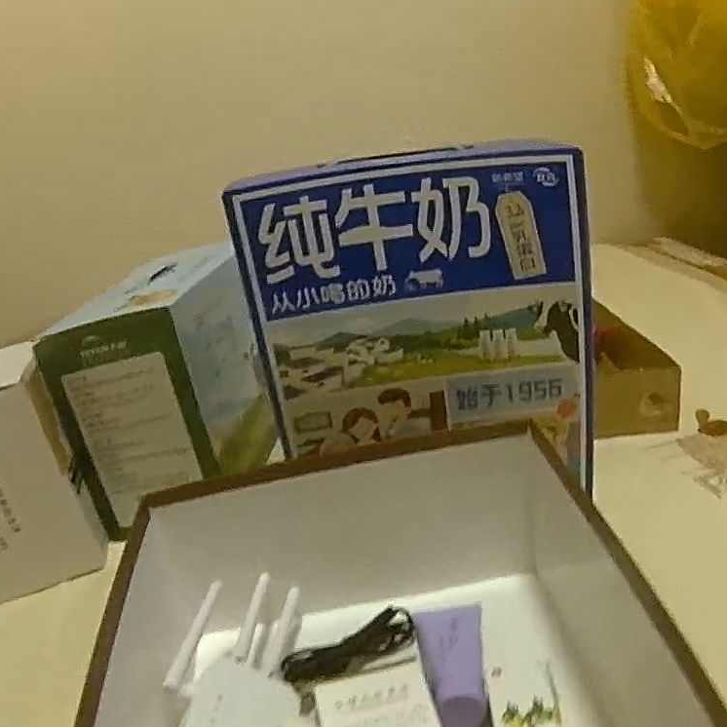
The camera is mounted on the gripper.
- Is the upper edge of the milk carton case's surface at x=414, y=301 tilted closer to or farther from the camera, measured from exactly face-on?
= Closer
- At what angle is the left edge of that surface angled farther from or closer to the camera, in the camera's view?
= Closer by 7°
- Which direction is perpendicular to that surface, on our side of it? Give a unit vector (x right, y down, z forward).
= (0.05, 0.32, -0.95)
